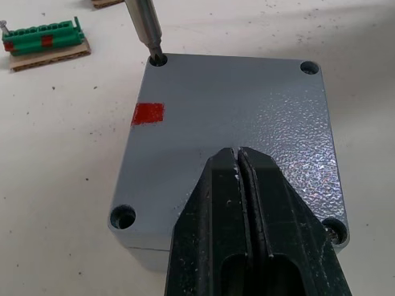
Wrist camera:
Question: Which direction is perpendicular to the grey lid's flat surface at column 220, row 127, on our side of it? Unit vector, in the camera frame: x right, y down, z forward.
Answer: (-0.06, -0.53, -0.85)

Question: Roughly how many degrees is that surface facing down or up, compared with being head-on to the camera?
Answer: up by 35°

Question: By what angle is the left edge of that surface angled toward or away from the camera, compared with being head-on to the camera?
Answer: 0°

